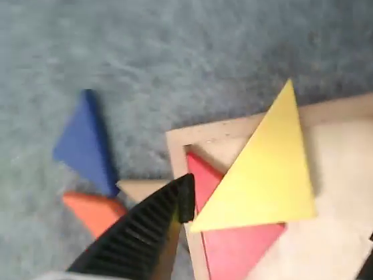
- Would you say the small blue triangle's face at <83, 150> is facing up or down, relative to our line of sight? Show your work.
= Normal (right, down, forward): x=-0.29, y=0.22, z=-0.93
Result: Down.
